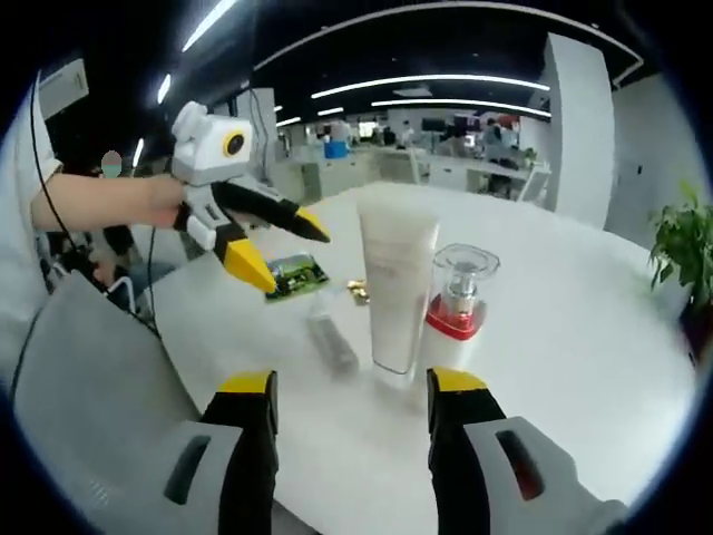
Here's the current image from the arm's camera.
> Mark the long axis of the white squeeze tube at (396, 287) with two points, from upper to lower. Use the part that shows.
(397, 200) and (391, 373)
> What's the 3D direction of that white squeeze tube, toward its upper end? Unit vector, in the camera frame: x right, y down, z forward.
x=-0.06, y=-0.90, z=-0.43
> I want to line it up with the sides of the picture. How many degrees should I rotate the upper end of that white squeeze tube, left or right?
turn it left by 2°
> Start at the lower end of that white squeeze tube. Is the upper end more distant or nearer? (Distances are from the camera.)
nearer
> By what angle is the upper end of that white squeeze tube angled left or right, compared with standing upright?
0°
